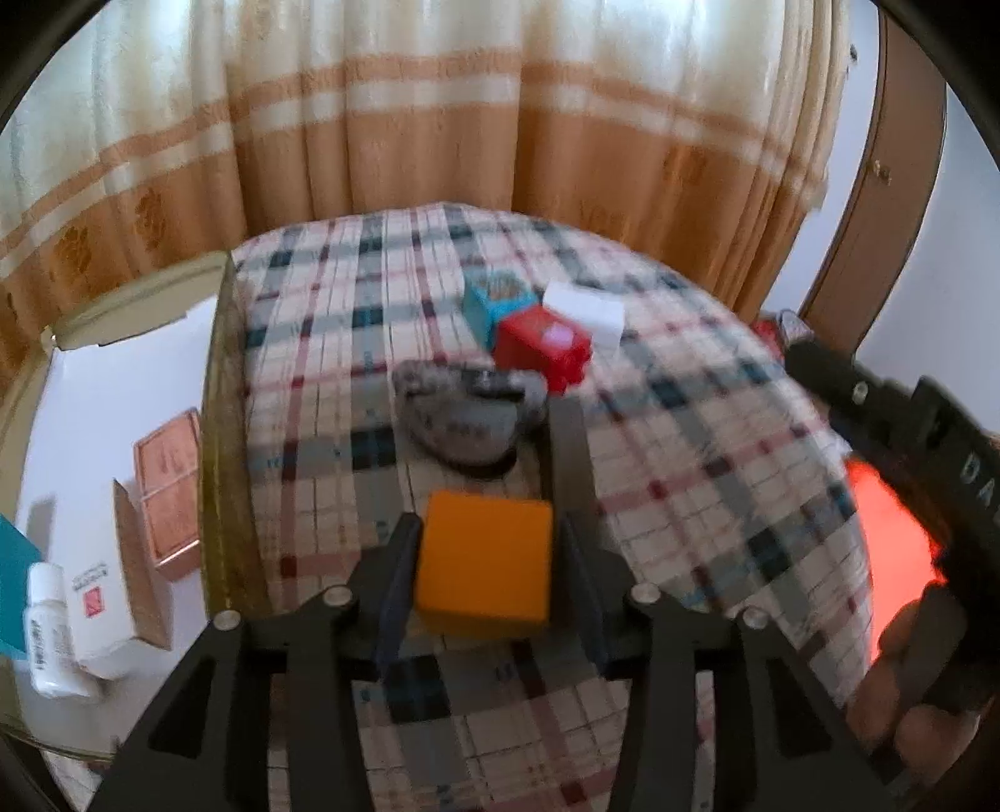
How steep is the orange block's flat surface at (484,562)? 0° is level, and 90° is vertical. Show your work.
Normal (right, down, forward): (0.09, -0.60, -0.80)
Up: (0.06, -0.66, -0.75)
Result: 4°

